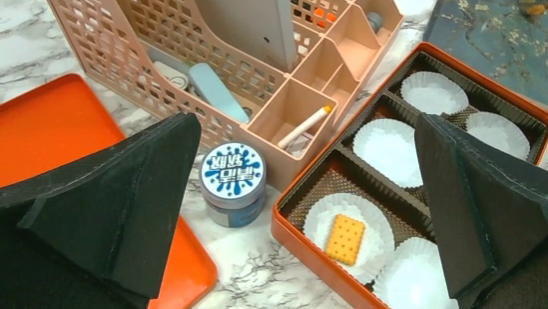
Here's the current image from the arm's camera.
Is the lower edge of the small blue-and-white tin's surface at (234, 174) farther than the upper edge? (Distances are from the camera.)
No.
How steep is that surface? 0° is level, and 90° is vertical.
2 degrees.
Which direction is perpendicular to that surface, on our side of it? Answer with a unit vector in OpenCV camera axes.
[0.00, -0.46, -0.89]
